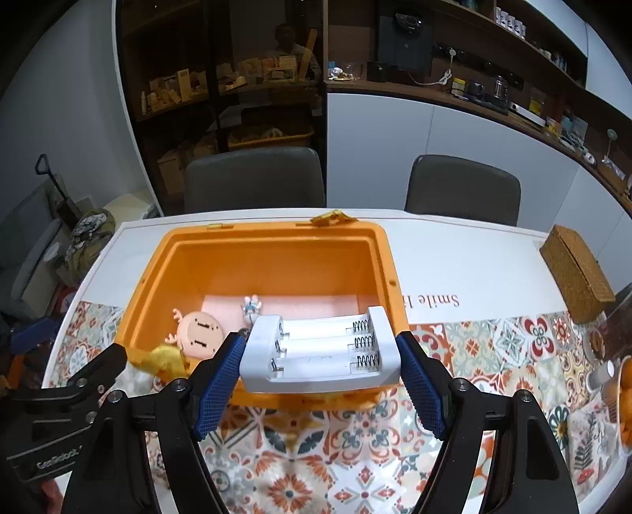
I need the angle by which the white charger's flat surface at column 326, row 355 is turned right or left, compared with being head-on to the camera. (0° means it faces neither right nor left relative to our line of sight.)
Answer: 2 degrees left
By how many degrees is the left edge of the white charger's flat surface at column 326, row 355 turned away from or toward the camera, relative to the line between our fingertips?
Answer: 3 degrees away
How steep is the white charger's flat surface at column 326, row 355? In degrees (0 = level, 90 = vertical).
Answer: 3 degrees
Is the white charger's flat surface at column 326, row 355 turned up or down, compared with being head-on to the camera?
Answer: Up
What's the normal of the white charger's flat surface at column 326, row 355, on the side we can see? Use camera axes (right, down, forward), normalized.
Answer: (-0.07, -0.68, -0.73)
